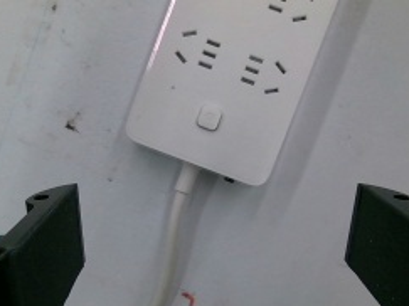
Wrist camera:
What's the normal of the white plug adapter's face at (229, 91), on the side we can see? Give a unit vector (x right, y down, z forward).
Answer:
(0.03, -0.08, -1.00)
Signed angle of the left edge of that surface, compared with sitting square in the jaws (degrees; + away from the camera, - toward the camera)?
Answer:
2
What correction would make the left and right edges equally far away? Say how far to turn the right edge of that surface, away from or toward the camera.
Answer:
turn it 5° toward the camera
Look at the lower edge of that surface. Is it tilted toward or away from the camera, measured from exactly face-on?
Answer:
toward the camera
